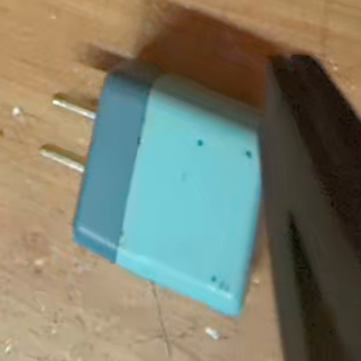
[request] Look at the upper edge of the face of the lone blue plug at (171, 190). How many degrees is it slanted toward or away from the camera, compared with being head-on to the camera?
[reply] Toward by 15 degrees
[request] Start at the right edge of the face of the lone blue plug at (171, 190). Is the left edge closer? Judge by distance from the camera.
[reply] No
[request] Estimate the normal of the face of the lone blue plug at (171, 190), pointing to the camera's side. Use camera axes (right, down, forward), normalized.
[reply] (-0.21, 0.24, -0.95)
